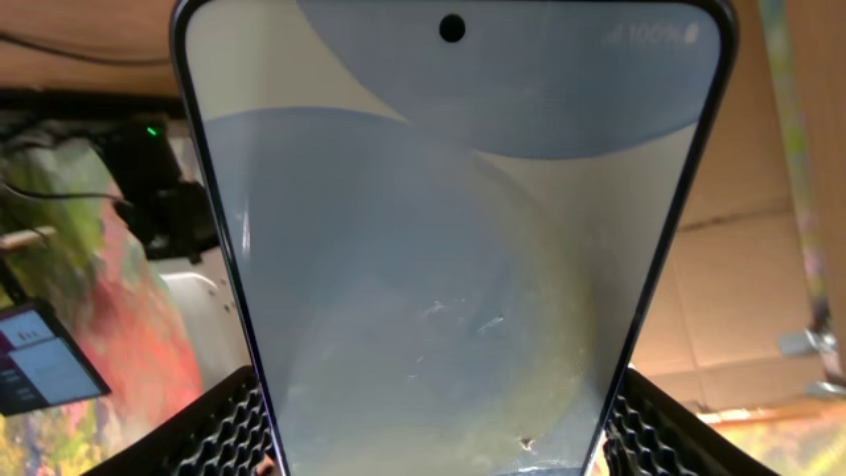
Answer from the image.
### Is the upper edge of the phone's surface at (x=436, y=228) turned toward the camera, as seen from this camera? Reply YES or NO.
YES

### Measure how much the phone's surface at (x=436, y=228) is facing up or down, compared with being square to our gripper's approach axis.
2 degrees down

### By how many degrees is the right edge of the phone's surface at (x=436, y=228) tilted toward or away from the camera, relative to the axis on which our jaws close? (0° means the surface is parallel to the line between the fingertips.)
1 degree toward the camera

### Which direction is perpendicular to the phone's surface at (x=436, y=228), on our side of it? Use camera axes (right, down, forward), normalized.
(-0.02, 0.48, -0.88)

